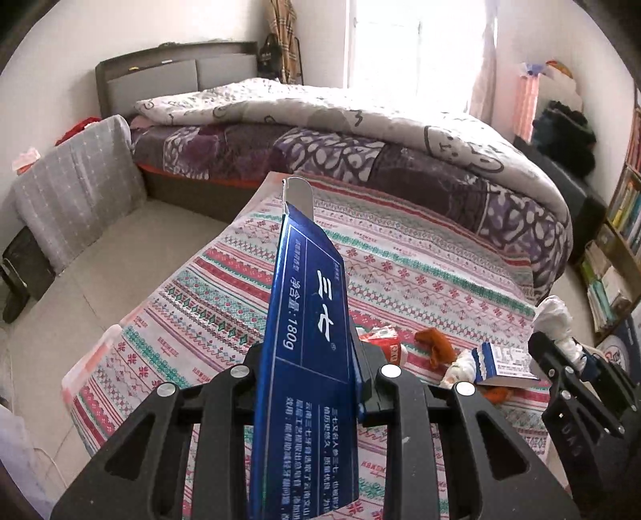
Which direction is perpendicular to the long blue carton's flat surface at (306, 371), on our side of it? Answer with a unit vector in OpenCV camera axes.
[0.73, -0.50, -0.46]
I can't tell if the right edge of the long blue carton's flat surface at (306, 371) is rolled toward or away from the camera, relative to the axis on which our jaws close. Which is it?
Away.
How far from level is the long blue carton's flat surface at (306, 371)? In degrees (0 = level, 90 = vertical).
45 degrees.
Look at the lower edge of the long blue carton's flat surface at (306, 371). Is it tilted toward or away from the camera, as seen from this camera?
Toward.
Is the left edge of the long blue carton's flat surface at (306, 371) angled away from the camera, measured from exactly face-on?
No.
